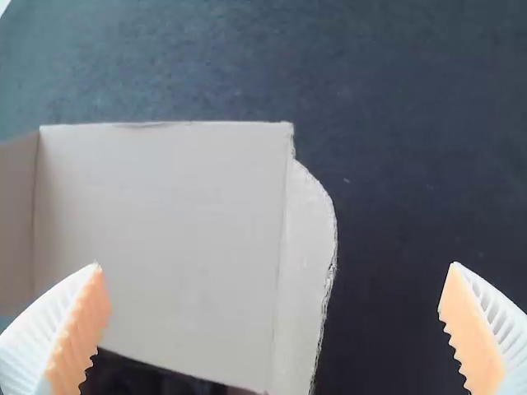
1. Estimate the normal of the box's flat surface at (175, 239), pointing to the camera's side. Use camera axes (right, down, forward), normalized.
x=-0.28, y=-0.04, z=-0.96
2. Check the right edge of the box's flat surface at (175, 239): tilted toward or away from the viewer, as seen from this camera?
Toward the viewer.
